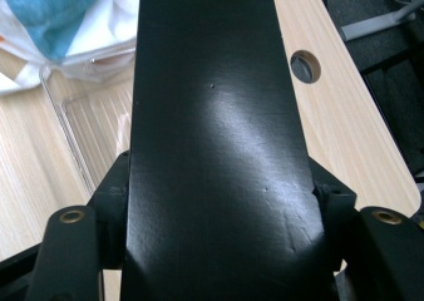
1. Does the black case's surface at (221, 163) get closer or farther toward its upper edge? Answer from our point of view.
farther
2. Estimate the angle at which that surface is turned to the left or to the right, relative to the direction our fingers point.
0°
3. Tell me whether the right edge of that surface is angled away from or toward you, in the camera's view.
away
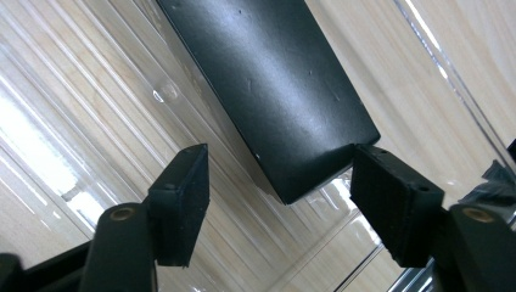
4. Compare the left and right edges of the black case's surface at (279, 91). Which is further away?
right
